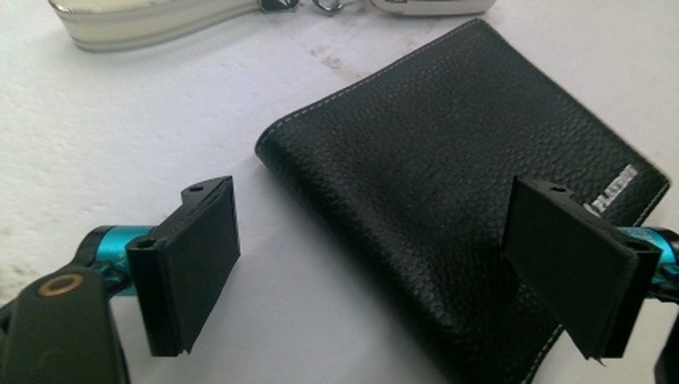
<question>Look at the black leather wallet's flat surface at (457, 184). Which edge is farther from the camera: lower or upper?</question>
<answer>upper</answer>
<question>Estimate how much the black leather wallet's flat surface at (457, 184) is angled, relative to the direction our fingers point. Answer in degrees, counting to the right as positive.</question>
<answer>14</answer>
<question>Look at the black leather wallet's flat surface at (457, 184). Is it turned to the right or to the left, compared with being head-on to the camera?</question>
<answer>right</answer>
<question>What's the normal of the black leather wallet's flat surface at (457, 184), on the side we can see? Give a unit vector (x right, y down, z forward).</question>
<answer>x=0.18, y=-0.43, z=-0.89</answer>
